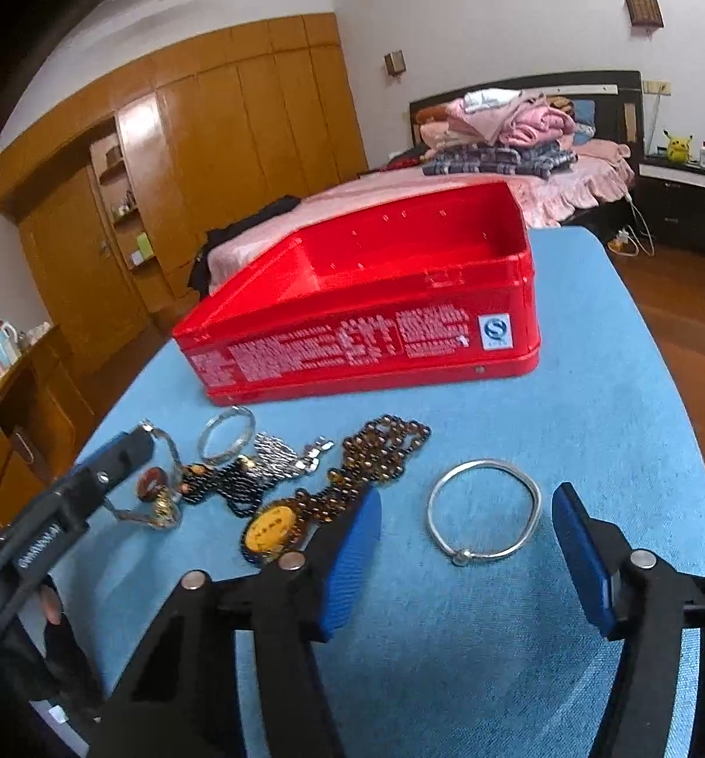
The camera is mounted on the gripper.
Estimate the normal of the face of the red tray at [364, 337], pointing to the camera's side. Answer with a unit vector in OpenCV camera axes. [-0.28, 0.64, -0.72]
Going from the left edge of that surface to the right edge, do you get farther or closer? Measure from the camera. closer
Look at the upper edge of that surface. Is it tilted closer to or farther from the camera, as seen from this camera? closer
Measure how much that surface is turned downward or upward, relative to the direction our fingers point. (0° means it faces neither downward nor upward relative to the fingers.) 28° down
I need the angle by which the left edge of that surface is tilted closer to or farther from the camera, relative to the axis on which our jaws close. 3° farther
